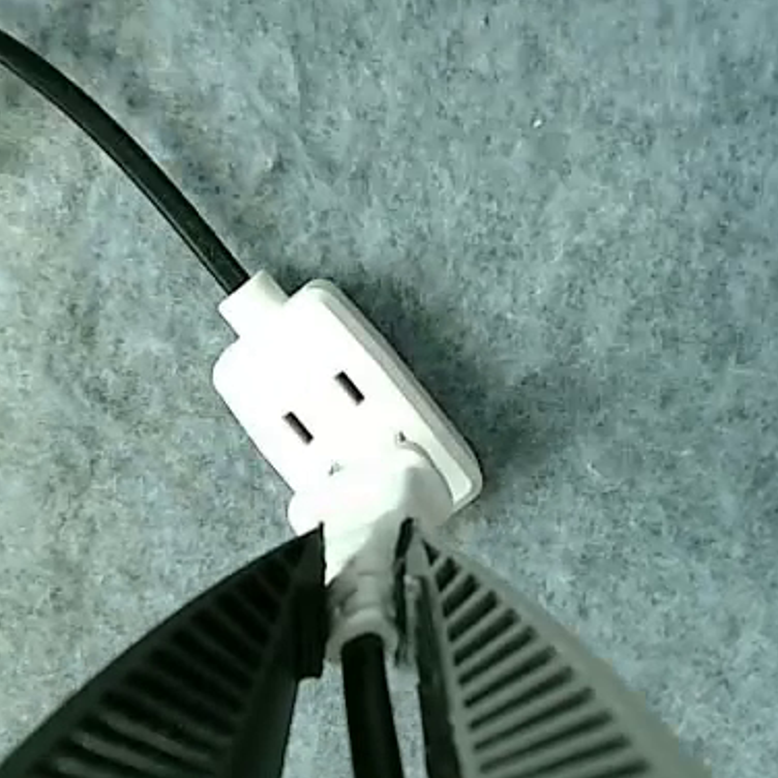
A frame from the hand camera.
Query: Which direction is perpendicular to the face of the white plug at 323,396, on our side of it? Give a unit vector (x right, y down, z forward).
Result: [-0.23, 0.18, -0.96]
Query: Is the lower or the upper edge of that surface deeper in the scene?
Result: the lower edge
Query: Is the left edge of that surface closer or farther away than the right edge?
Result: farther away
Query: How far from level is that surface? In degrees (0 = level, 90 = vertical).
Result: 10 degrees
